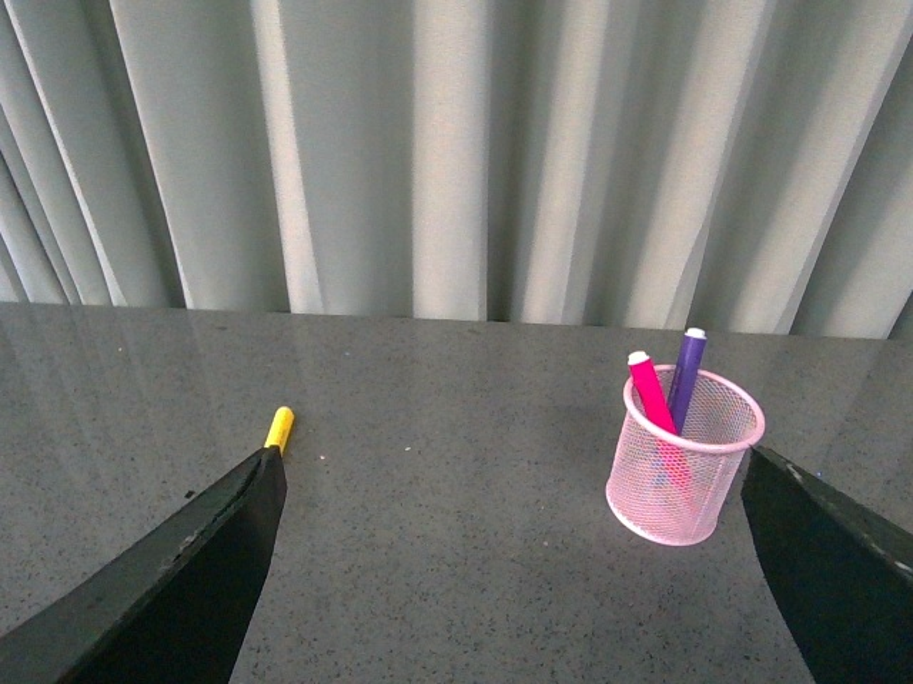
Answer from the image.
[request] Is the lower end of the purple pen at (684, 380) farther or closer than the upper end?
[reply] Farther.
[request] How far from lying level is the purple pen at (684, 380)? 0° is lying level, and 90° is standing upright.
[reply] 85°.
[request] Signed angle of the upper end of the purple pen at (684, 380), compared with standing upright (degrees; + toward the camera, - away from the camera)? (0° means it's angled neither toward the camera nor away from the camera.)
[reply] -5
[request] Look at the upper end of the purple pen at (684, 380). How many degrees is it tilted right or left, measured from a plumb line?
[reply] Left by 3°.
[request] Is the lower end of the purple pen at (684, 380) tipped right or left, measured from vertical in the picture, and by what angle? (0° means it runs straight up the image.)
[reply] Left by 13°.
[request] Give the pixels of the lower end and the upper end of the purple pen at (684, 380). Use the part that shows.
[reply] (672, 432) and (696, 328)
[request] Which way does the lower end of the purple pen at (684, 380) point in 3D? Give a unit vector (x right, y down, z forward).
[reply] [-0.03, 0.91, 0.41]
